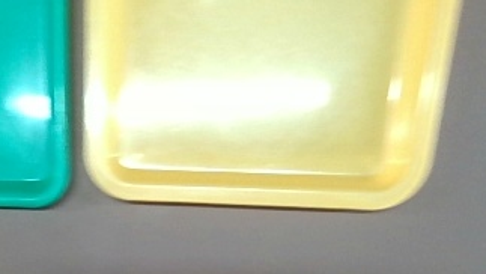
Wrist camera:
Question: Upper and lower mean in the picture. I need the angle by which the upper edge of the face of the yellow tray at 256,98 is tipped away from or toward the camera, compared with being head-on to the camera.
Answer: away from the camera by 7°

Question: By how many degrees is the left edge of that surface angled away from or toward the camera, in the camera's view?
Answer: toward the camera by 5°

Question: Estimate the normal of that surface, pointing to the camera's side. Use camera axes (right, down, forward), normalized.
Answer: [0.07, -0.06, -1.00]

